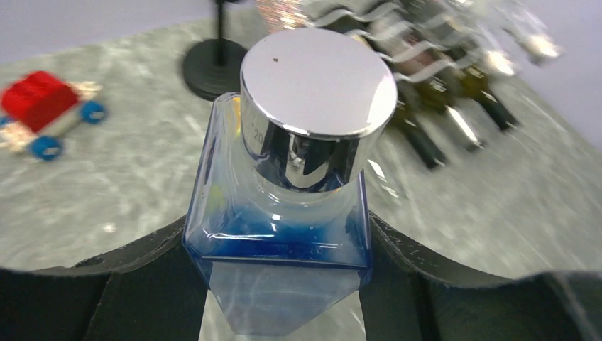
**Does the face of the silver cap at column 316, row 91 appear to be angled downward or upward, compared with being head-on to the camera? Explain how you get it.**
Normal (right, down, forward): x=0.12, y=-0.51, z=-0.85
Result: up

